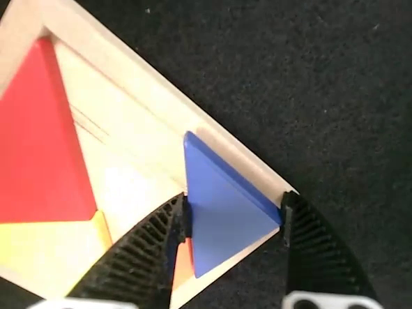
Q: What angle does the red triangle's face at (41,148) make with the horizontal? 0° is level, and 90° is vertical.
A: 1 degree
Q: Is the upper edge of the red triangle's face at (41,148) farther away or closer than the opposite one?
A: closer
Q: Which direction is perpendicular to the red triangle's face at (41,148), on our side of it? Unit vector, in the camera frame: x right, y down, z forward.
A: (-0.05, 0.46, -0.88)
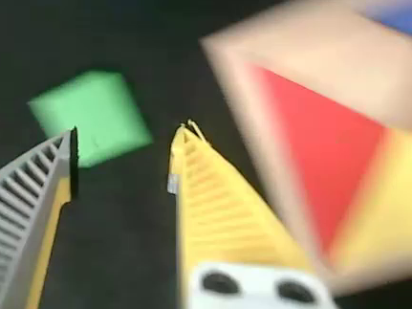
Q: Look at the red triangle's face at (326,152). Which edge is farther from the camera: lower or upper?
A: lower
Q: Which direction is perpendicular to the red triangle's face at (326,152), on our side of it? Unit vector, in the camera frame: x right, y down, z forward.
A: (0.15, 0.33, -0.93)
